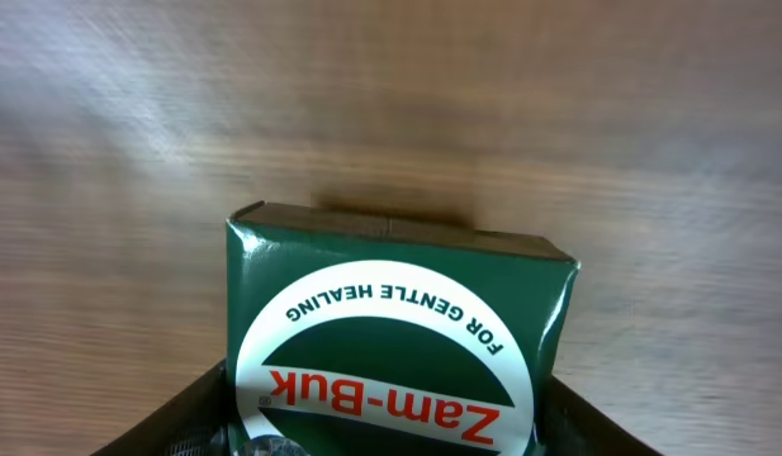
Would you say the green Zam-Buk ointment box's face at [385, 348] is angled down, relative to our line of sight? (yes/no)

yes

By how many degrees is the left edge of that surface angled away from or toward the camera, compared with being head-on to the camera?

away by 4°

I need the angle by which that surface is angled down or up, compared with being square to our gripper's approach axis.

up by 15°

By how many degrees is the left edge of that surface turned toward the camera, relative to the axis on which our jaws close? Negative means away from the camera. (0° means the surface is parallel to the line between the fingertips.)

-3

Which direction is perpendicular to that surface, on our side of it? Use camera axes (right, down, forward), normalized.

(-0.06, 0.17, -0.98)

